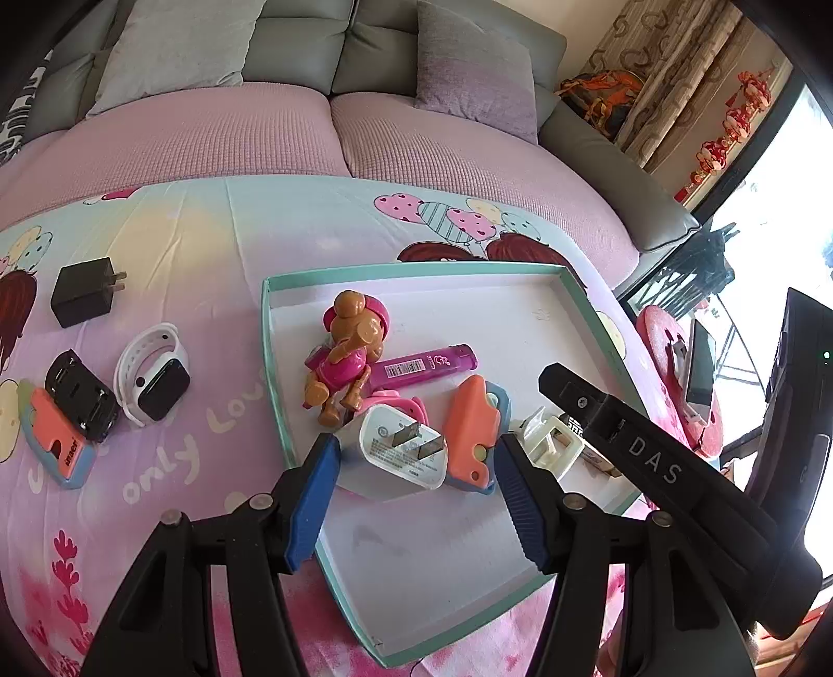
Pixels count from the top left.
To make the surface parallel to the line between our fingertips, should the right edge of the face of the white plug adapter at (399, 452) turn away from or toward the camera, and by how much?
Turn it 23° toward the camera
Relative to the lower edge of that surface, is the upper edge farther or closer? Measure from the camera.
Farther
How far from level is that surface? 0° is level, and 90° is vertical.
7°
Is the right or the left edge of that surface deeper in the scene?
Right
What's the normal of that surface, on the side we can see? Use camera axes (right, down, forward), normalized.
x=0.41, y=-0.56, z=-0.72
